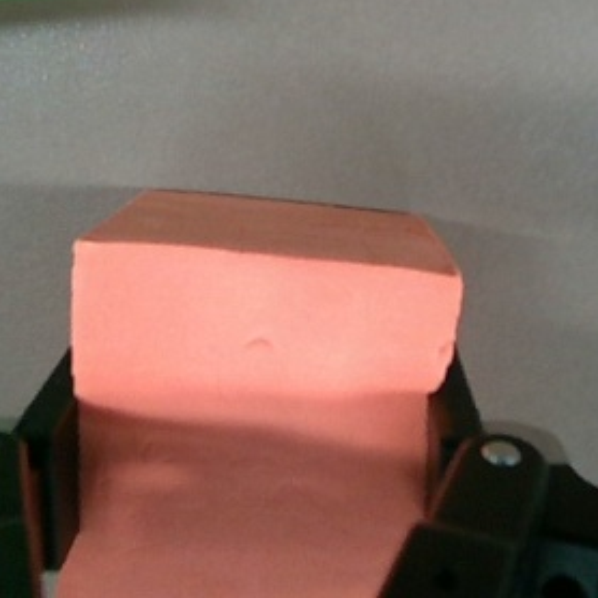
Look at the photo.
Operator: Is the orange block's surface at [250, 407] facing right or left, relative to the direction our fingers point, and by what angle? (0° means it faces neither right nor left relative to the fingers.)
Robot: 2° right
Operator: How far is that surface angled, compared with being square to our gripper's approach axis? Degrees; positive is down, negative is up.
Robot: 1
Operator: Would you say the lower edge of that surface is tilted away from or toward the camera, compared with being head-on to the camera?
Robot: away from the camera
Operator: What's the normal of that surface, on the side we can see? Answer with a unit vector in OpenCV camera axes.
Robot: (0.01, 0.35, -0.94)
